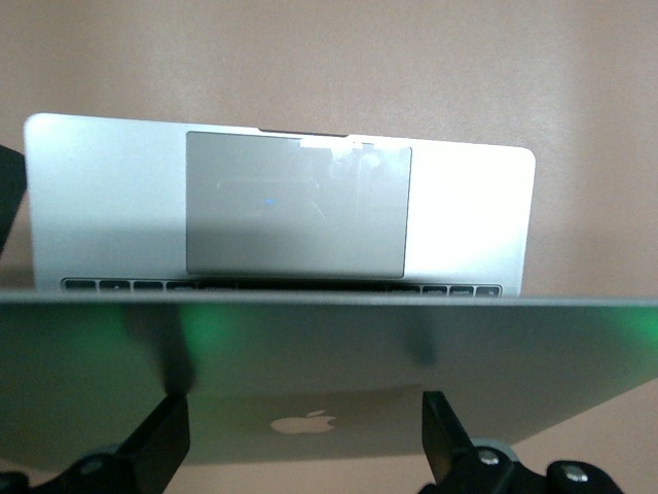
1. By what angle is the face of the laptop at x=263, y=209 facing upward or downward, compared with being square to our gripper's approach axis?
3° down
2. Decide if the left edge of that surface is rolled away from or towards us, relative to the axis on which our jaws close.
Towards
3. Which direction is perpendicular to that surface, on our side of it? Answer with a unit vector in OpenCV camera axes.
x=0.14, y=0.12, z=-0.98
